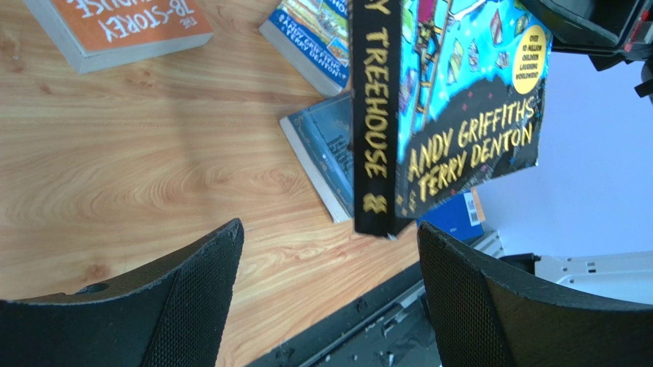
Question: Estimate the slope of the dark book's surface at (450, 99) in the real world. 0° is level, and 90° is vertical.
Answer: 27 deg

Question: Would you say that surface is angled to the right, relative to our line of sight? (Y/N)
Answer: Y

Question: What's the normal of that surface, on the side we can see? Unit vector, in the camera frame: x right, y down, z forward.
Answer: (0.64, 0.21, -0.74)

